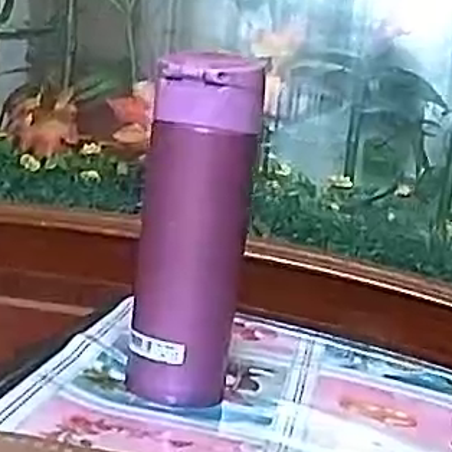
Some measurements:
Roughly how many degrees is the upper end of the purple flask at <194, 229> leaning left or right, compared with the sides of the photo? 6° right.
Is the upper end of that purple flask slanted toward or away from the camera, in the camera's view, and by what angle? 7° toward.
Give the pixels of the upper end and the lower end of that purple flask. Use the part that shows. <210, 51> and <175, 409>
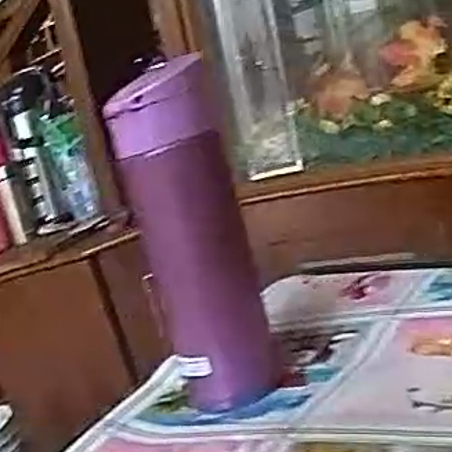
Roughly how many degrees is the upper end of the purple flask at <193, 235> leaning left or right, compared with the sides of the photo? 16° left.
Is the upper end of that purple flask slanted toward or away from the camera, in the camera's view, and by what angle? 9° toward.
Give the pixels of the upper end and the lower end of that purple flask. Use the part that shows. <147, 65> and <245, 405>
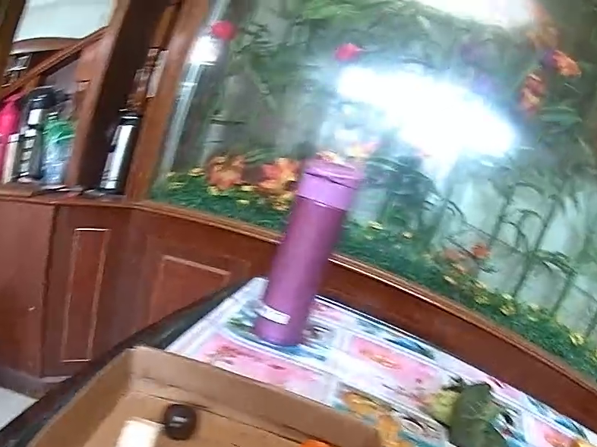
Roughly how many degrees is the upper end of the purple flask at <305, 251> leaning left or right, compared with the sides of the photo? 20° right.
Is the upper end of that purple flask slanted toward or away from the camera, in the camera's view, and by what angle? 9° toward.
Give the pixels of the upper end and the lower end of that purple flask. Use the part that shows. <338, 161> and <273, 343>
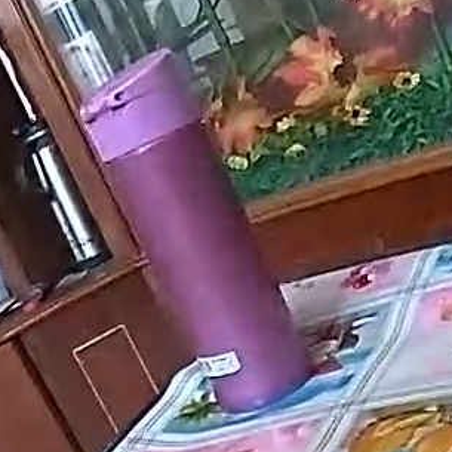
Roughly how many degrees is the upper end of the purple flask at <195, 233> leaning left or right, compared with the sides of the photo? 25° left.
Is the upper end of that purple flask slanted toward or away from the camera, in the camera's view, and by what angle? 7° toward.
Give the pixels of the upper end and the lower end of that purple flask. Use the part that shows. <118, 68> and <272, 401>
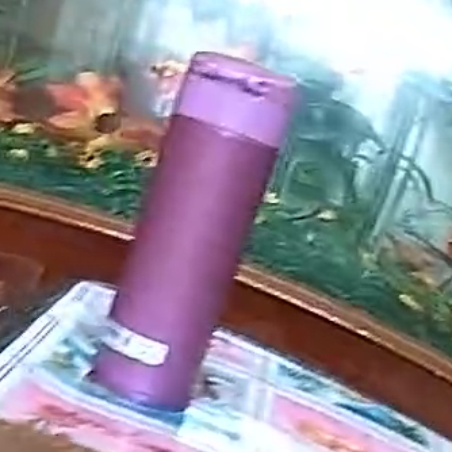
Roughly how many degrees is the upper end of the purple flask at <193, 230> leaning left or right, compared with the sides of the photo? 18° right.
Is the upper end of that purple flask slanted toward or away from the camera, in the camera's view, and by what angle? 5° toward.
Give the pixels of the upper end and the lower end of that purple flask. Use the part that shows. <247, 61> and <135, 401>
